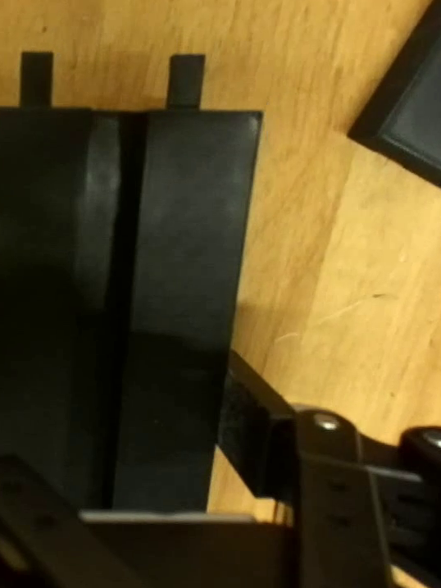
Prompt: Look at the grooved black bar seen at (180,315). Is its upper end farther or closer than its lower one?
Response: Closer

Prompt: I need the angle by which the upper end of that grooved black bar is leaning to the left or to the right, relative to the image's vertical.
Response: 7 deg right

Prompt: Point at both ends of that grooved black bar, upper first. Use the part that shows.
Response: (205,111) and (155,517)

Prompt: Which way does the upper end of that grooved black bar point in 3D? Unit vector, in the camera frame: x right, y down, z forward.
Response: (0.13, -0.95, -0.29)

